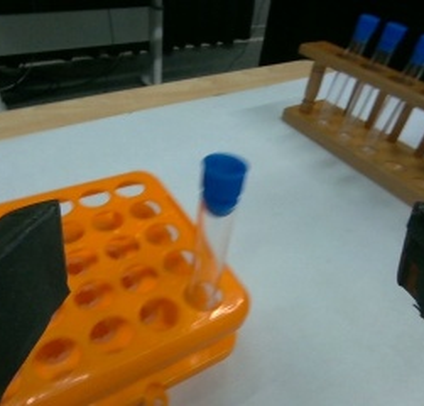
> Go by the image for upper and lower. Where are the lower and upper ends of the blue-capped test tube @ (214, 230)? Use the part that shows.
(200, 309) and (227, 154)
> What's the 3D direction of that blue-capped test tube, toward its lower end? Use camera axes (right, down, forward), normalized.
x=-0.12, y=0.77, z=0.63
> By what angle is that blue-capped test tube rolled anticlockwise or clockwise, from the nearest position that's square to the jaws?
6 degrees clockwise
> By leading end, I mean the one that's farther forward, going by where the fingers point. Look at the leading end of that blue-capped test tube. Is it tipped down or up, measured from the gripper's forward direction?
Down
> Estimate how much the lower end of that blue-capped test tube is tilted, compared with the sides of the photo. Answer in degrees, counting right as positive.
-10
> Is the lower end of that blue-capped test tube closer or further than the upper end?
Further
